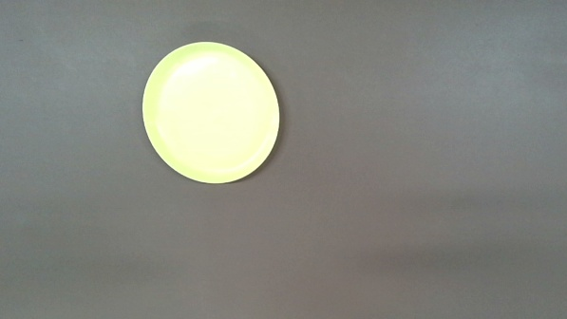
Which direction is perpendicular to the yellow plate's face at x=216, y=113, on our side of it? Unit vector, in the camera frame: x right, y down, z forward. (-0.04, 0.12, -0.99)
